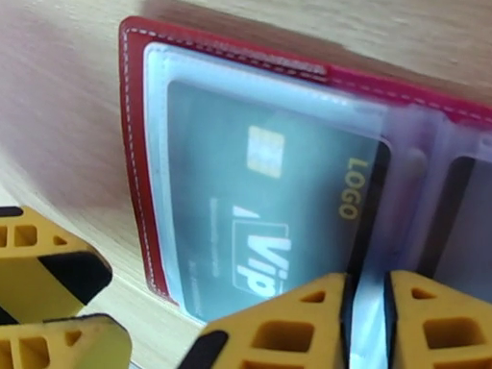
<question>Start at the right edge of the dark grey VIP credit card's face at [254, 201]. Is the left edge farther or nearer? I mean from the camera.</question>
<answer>farther</answer>
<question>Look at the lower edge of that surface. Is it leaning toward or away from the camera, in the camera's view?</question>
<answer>away</answer>
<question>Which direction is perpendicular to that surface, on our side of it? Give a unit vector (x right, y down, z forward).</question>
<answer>(-0.48, 0.47, -0.74)</answer>
